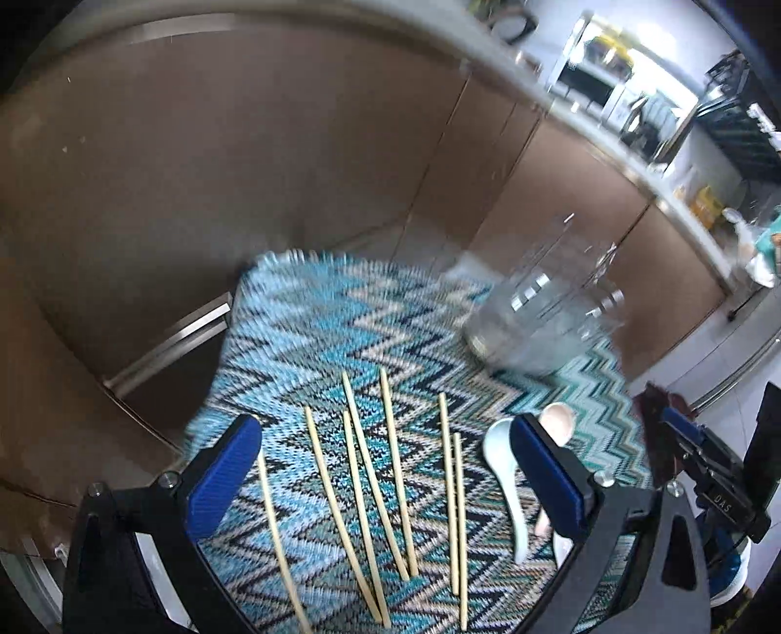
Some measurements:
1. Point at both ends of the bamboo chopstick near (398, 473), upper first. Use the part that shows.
(382, 367) and (414, 576)
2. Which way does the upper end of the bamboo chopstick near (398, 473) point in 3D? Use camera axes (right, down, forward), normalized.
x=-0.14, y=-0.80, z=0.58
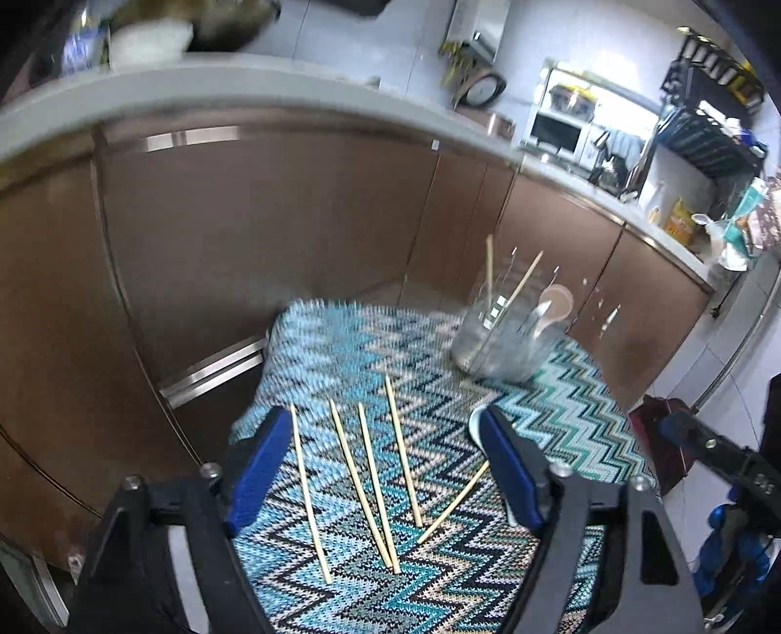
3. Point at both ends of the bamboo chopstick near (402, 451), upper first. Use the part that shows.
(386, 374) and (419, 527)
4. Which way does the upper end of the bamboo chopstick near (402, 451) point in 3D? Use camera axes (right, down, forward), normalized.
x=-0.17, y=-0.62, z=0.77
